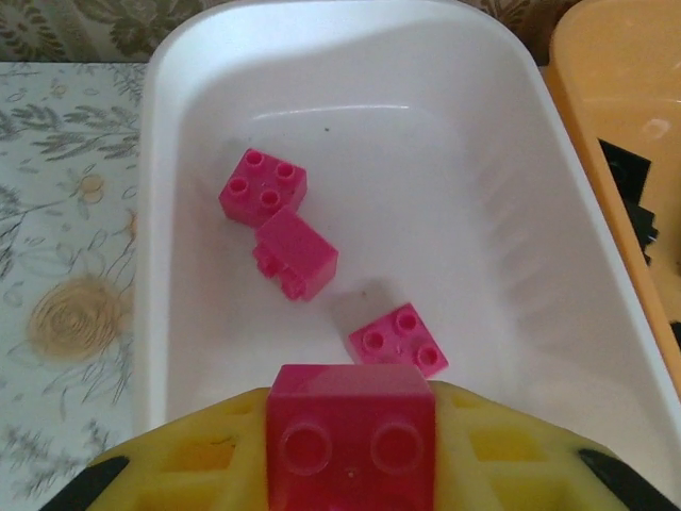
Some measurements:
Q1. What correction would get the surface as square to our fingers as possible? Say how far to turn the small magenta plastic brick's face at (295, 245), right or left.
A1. turn it left by 2°

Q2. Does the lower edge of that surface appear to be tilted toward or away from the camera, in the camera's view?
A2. toward the camera

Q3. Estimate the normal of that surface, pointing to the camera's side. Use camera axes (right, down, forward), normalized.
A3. x=0.00, y=-0.32, z=-0.95

